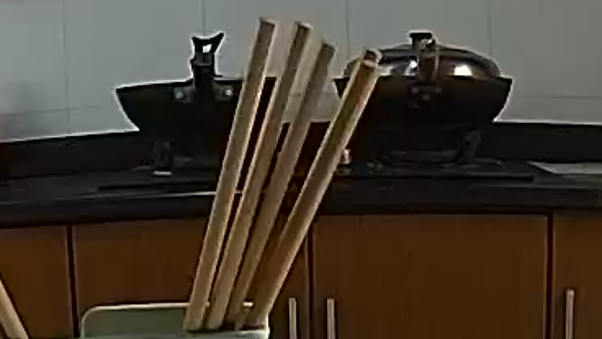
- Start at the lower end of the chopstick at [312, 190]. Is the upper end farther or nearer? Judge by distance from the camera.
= Nearer
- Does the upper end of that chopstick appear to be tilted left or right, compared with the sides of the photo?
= Right
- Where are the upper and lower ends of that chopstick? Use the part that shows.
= [376, 56] and [249, 325]
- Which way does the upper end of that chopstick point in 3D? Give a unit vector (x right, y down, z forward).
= [0.39, -0.86, -0.33]
